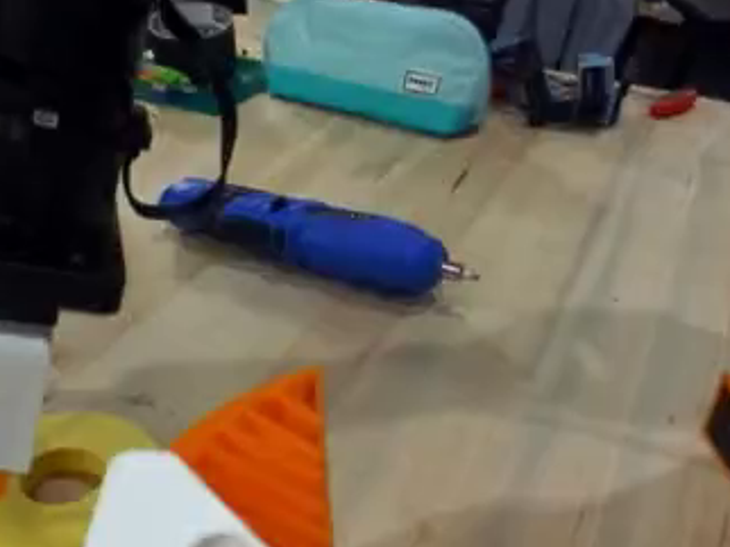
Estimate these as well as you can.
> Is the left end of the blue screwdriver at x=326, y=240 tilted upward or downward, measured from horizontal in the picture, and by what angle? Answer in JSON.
{"direction": "up", "degrees": 15}
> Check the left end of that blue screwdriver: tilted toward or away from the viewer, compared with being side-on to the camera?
Away.
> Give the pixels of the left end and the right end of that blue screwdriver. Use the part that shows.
x=175, y=198 and x=476, y=281
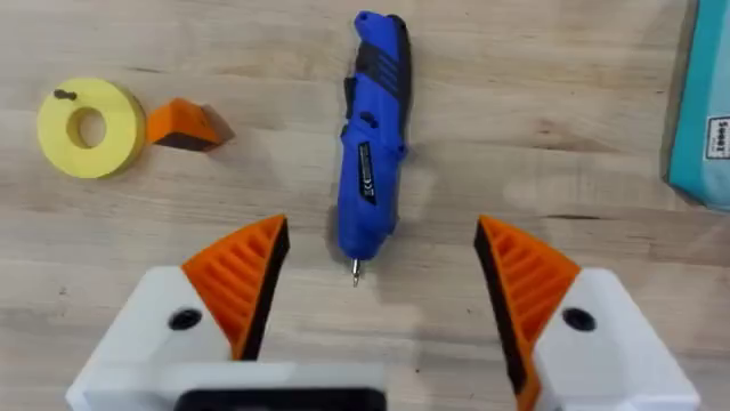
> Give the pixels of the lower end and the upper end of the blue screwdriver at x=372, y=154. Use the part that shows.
x=357, y=286 and x=388, y=13
